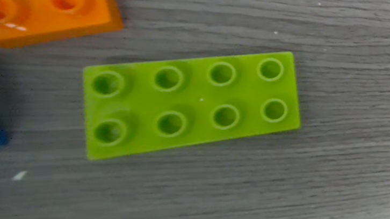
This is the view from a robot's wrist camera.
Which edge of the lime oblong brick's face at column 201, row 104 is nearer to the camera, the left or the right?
The right edge.
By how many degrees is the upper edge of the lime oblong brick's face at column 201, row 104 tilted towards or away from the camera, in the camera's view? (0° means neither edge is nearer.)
6° away from the camera.
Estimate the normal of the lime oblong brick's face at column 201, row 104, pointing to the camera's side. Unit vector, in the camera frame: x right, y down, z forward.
[-0.25, -0.09, -0.96]
